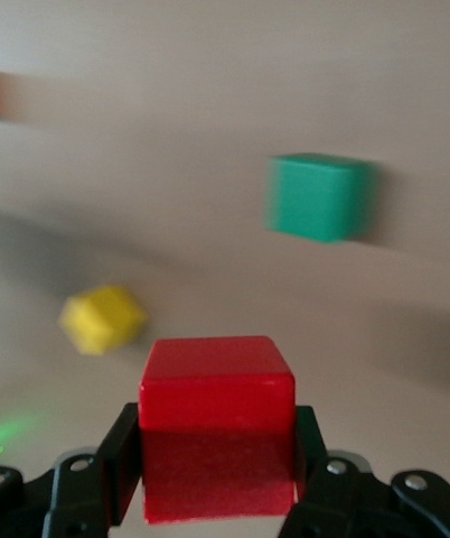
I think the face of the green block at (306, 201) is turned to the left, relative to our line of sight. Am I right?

Yep

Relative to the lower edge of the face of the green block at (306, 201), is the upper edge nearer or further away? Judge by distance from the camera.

Nearer

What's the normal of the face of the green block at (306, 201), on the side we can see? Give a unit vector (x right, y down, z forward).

[-0.56, 0.28, -0.78]

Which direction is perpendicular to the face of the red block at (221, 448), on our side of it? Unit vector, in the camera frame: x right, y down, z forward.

[-0.01, 0.11, -0.99]

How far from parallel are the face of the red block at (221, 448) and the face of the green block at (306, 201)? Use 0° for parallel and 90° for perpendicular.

35°

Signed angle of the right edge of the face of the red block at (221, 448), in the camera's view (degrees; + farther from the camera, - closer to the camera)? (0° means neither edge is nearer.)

-1

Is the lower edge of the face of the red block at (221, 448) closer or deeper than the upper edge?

Deeper

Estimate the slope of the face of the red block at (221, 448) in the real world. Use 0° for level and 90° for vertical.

37°

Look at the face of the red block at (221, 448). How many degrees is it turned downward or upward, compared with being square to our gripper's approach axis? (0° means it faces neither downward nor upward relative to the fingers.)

0°

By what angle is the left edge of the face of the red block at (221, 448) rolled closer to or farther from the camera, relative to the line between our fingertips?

2° closer

